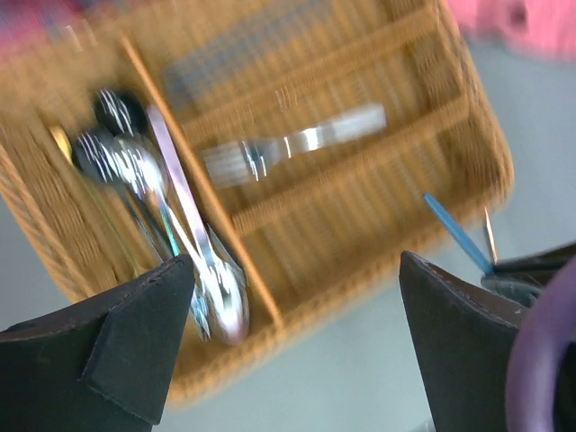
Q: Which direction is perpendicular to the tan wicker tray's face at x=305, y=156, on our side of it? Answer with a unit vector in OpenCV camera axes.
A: (0.21, 0.03, -0.98)
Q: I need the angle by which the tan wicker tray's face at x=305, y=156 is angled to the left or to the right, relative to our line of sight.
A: 15° right.
